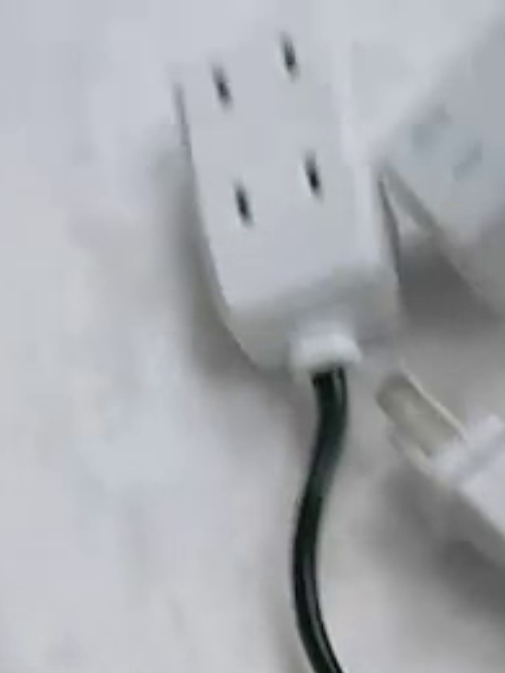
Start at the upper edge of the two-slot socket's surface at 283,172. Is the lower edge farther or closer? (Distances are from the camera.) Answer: closer
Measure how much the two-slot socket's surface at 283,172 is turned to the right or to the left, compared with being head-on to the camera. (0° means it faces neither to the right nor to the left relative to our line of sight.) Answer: to the left by 16 degrees
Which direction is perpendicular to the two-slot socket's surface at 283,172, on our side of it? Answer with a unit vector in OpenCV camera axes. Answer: (-0.27, -0.34, -0.90)
